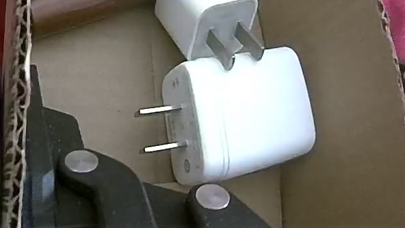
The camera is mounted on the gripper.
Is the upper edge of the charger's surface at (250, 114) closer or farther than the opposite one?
farther
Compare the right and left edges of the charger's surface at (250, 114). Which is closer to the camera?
left
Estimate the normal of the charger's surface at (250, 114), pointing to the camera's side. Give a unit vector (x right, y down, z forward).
(0.44, -0.21, -0.87)
